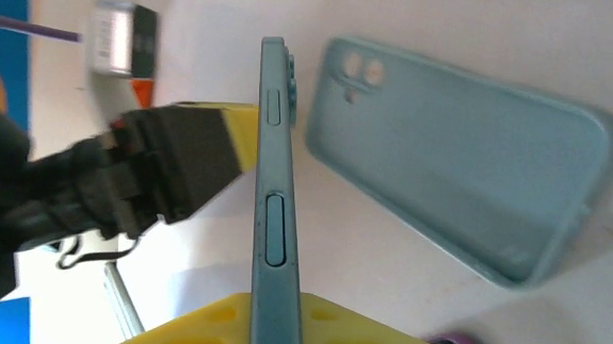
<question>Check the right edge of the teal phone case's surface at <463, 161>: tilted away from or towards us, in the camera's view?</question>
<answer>Towards.</answer>
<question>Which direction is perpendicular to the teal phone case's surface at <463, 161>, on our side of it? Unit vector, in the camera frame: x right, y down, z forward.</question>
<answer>x=-0.78, y=0.03, z=-0.62</answer>
